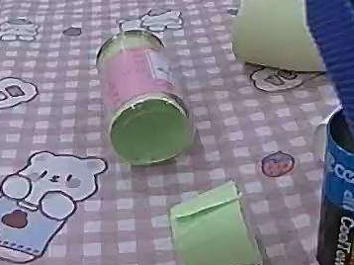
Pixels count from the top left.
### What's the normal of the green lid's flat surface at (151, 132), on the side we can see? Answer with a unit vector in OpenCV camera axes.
x=0.17, y=0.49, z=-0.85

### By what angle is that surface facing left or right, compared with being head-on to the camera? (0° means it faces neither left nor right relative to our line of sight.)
right by 9 deg

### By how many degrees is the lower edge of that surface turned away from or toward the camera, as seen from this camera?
away from the camera by 30 deg

